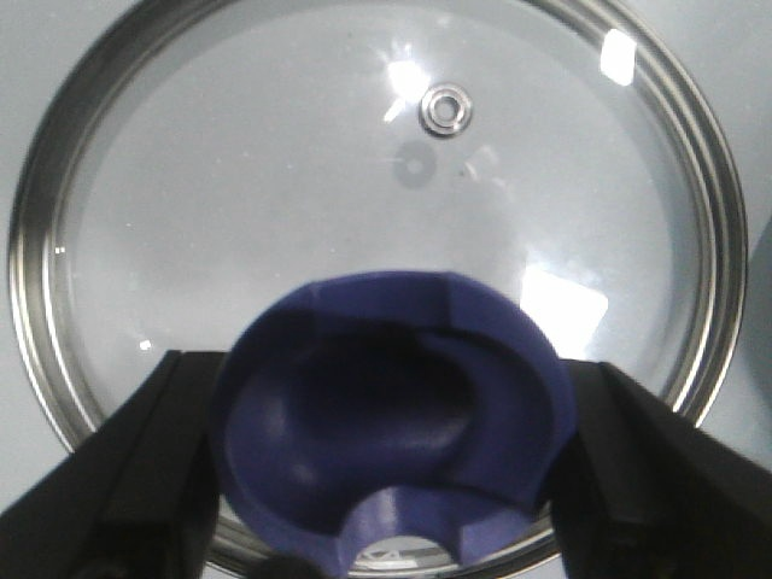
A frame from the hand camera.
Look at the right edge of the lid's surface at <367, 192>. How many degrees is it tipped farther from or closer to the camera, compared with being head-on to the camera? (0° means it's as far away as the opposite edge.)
0°.
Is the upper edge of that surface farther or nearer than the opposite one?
Nearer.
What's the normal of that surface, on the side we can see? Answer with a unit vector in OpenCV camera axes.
x=0.03, y=0.36, z=-0.93
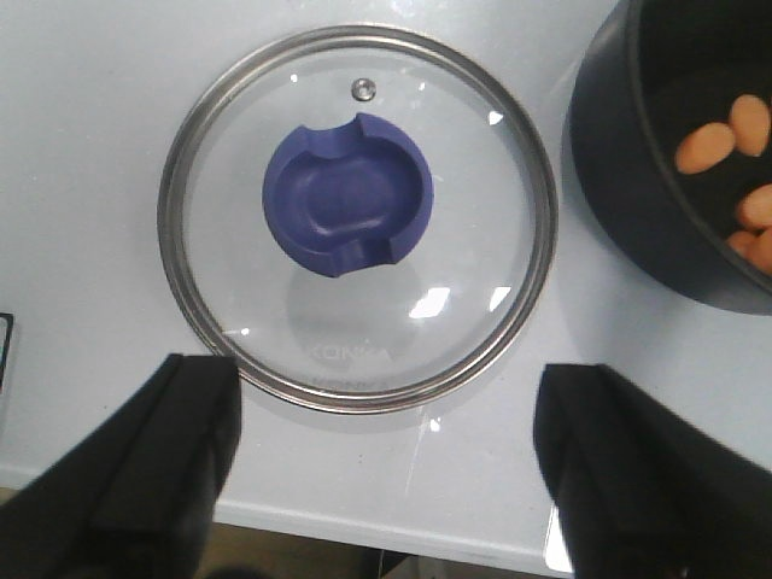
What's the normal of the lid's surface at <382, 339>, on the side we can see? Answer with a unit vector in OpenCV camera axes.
x=-0.01, y=-0.03, z=-1.00
